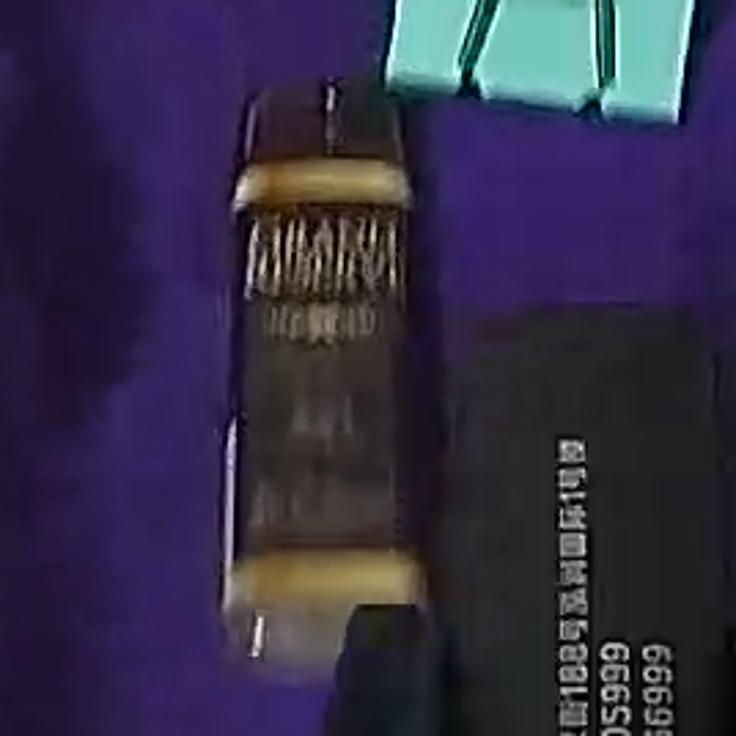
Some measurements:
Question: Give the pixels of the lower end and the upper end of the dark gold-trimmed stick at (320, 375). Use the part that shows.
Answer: (313, 667) and (333, 84)

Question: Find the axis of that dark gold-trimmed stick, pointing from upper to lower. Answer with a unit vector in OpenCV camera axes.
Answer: x=-0.02, y=0.85, z=-0.53

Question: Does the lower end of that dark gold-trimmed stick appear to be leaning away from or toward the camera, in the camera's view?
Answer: toward the camera

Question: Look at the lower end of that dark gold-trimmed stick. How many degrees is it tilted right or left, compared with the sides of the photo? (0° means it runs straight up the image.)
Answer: 2 degrees left

